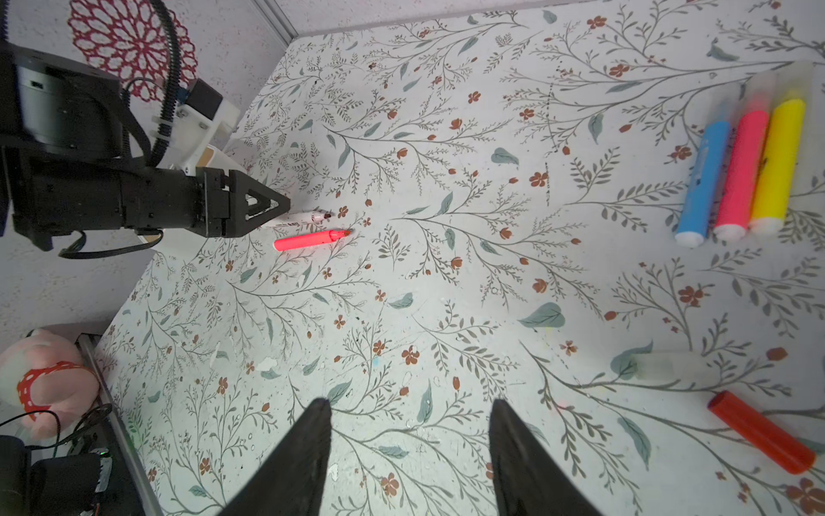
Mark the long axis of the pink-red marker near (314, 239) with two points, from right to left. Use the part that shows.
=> (351, 232) and (273, 247)
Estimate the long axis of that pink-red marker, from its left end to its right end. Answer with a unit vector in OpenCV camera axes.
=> [0.92, -0.11, -0.37]
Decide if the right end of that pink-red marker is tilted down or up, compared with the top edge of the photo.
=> Up.
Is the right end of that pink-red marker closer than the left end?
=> Yes.
